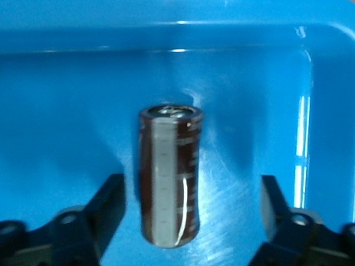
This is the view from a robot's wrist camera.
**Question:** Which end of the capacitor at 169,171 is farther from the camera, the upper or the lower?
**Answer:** The lower end

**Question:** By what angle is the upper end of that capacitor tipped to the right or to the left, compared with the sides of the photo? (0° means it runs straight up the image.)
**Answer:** 0°

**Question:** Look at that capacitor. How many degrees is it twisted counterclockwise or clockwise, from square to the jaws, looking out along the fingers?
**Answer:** 3° clockwise

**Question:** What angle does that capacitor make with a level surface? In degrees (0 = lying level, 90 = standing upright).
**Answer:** 1°

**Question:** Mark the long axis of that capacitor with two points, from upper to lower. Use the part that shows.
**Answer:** 169,103 and 169,248

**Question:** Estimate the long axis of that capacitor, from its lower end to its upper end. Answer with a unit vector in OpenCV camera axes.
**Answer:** x=0.00, y=-0.94, z=-0.33

